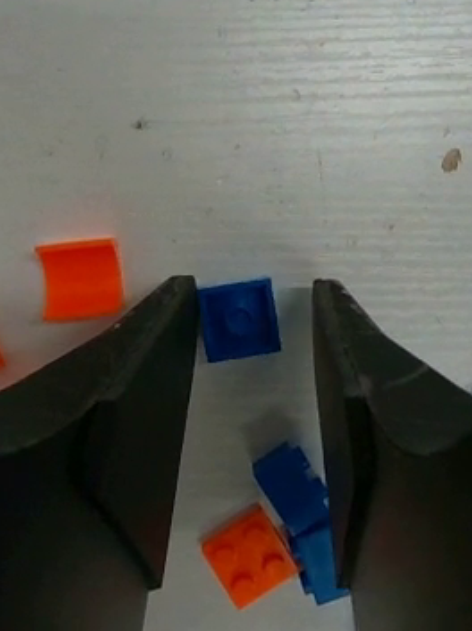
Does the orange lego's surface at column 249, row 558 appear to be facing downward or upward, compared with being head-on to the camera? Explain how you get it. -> Normal (right, down, forward): x=0.00, y=0.10, z=-1.00
Result: Downward.
